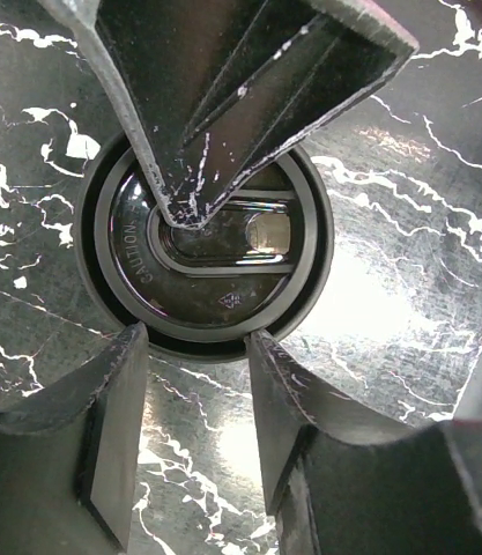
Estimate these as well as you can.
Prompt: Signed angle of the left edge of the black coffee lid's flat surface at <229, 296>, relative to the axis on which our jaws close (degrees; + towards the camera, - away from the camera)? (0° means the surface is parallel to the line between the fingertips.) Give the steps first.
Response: Normal (right, down, forward): x=0.16, y=-0.01, z=-0.99
Line between the fingertips: x=1.00, y=0.01, z=0.08
Result: 5

